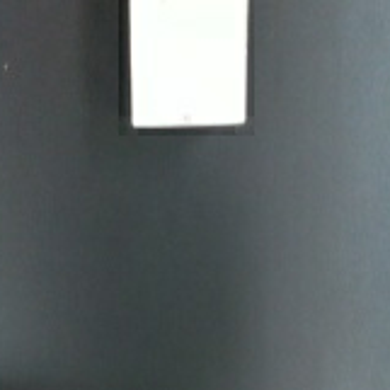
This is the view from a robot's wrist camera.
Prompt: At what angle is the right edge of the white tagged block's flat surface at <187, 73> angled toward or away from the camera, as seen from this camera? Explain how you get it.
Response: Normal (right, down, forward): [0.12, 0.10, -0.99]
Result: Away by 6 degrees.

